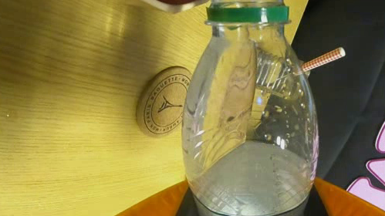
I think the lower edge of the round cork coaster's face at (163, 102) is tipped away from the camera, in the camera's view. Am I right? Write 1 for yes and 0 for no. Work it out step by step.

Normal (right, down, forward): [0.75, 0.30, -0.59]
Result: 1

